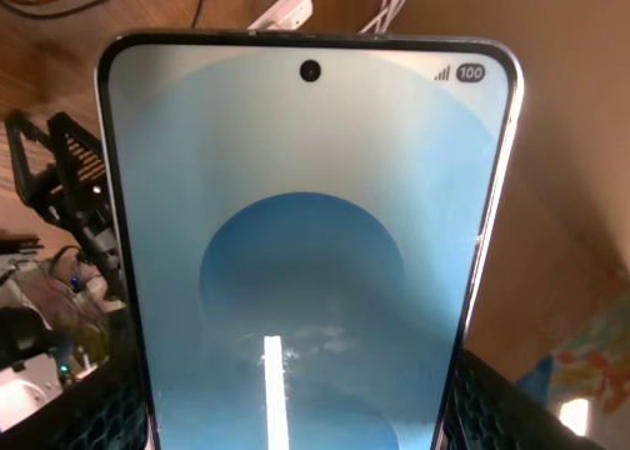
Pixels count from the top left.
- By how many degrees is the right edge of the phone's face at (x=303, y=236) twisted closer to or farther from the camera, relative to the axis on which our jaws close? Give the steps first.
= Normal (right, down, forward): [0.05, 0.35, -0.94]
Line between the fingertips: [1.00, 0.01, 0.05]
Result: Farther from the camera by 1 deg
